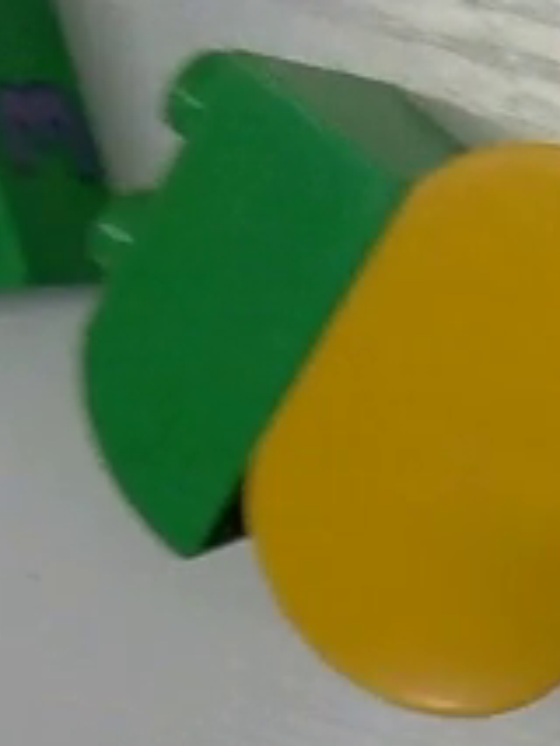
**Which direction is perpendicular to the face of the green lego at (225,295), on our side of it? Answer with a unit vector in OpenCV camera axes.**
[-0.51, 0.10, -0.86]

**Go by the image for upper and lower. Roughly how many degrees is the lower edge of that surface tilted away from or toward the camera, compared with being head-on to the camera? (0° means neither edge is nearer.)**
4 degrees away

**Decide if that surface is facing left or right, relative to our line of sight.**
left

